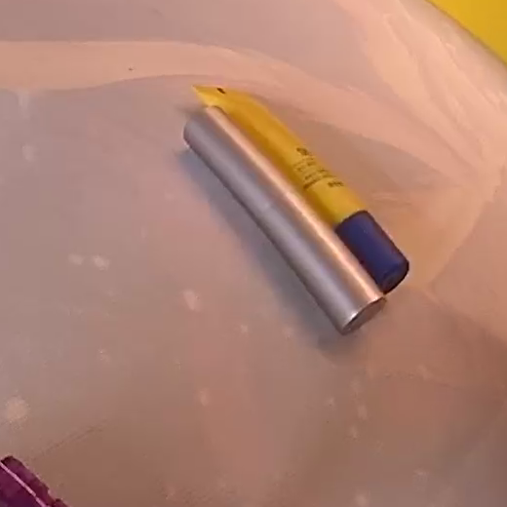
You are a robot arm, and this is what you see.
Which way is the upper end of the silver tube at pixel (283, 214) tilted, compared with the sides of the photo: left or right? left
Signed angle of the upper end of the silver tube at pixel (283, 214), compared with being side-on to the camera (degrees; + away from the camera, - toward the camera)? 25
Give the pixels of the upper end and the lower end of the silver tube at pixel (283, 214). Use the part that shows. (195, 112) and (364, 322)
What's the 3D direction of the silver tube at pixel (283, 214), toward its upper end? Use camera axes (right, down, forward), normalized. (-0.55, -0.74, 0.39)
